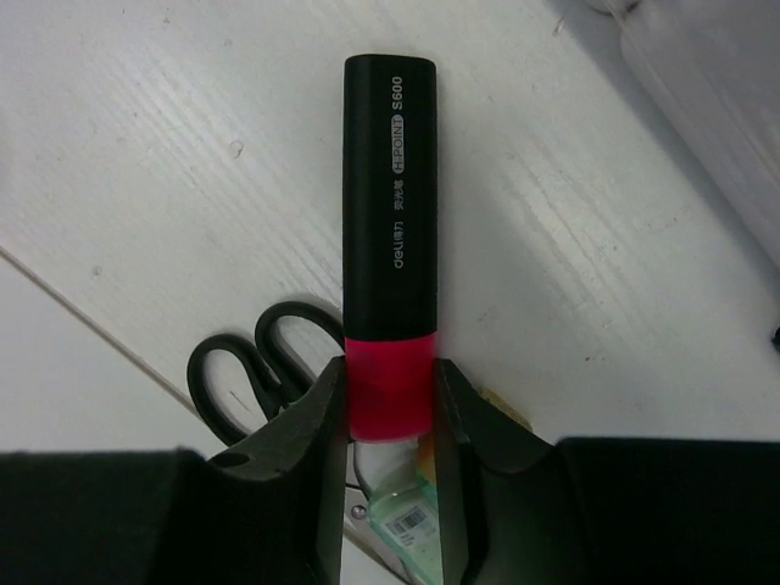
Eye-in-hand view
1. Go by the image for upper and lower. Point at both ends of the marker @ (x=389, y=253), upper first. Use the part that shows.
(x=389, y=55) and (x=389, y=440)
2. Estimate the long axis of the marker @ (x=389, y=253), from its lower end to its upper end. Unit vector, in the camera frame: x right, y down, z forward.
(0.00, -0.98, -0.18)
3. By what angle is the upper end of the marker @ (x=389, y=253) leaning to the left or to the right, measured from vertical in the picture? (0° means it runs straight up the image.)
0 degrees
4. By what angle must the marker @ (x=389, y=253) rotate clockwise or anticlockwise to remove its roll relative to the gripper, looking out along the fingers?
Turn it 1 degree anticlockwise
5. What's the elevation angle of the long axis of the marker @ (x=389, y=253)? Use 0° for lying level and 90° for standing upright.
5 degrees
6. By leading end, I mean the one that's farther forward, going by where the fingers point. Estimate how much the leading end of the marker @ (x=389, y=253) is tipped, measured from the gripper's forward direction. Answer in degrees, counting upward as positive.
52
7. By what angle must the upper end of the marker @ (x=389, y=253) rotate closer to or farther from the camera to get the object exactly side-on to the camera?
Turn it 6 degrees farther from the camera
